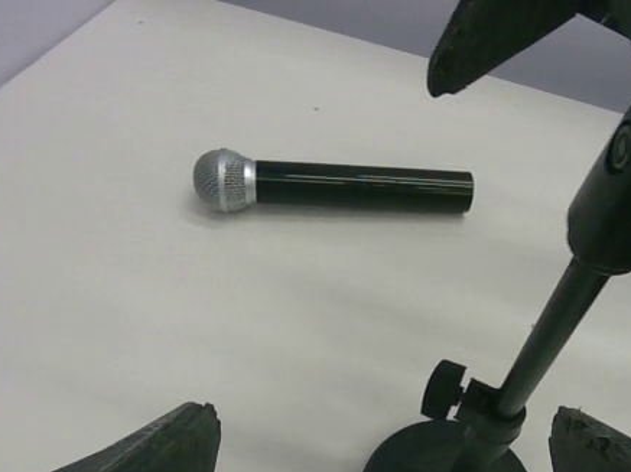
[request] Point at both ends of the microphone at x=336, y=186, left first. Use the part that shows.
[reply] x=194, y=181 and x=472, y=191
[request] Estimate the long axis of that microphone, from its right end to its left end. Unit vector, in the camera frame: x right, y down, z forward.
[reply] [-1.00, -0.01, -0.04]
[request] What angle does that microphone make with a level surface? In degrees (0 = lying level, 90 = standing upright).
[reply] 3 degrees
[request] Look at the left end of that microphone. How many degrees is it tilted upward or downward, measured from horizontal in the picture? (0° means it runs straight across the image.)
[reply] Up by 2 degrees
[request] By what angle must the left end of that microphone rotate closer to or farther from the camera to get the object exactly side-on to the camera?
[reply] Turn it farther from the camera by 5 degrees
